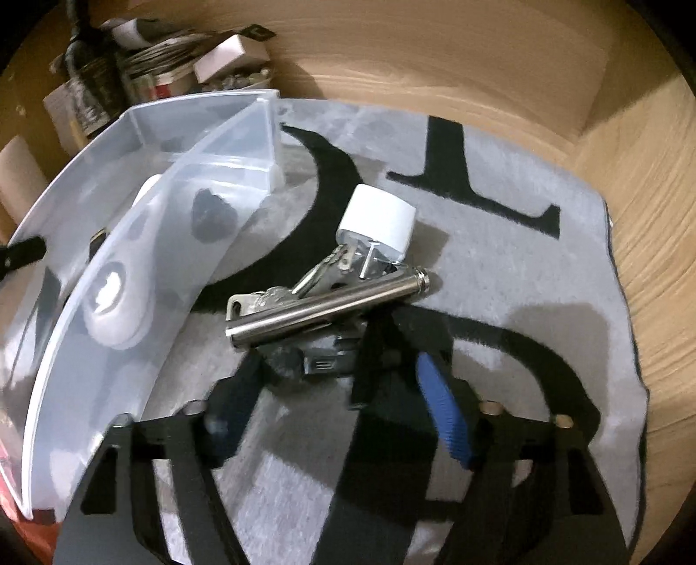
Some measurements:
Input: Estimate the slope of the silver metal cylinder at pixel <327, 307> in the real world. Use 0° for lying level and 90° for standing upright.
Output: 0 degrees
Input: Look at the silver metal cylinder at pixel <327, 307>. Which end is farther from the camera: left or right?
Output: right
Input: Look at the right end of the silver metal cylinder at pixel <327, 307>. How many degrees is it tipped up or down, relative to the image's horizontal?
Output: up by 17 degrees
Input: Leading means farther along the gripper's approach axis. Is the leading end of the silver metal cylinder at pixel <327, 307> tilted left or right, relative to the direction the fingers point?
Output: right
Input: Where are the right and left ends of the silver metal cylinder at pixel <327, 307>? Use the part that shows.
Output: <427, 275> and <226, 337>
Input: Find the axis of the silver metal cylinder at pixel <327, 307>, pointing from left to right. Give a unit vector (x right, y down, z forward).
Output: (0.93, -0.28, 0.22)
